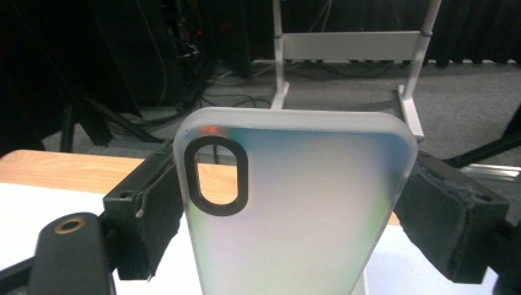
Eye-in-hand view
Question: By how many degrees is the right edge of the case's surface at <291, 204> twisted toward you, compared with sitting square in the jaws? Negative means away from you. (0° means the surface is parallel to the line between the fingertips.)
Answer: 1

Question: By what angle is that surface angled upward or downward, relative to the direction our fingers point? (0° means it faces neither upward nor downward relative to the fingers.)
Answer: Down by 13°.

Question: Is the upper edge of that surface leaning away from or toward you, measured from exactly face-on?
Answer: Toward.

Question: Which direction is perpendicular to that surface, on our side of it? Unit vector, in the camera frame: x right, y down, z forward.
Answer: (-0.01, 0.52, -0.85)

